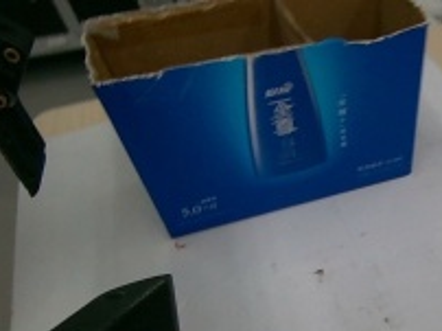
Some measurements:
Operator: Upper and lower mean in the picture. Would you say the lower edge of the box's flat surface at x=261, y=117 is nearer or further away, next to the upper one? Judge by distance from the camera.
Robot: Further away
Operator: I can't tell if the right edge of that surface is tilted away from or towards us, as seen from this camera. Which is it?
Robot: Away
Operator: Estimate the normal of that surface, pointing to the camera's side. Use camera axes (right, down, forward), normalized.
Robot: (0.14, 0.63, -0.77)
